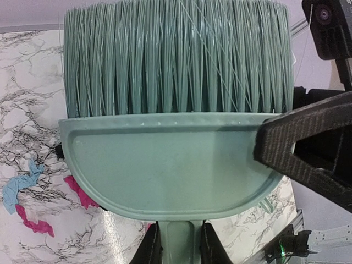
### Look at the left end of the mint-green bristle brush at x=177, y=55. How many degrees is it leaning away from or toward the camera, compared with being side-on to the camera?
away from the camera by 1°

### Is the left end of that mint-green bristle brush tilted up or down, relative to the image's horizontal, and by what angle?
down by 2°

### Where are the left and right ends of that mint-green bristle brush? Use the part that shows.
x=59, y=69 and x=296, y=62

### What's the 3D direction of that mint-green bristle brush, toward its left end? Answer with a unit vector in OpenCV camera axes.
x=-1.00, y=0.03, z=0.04

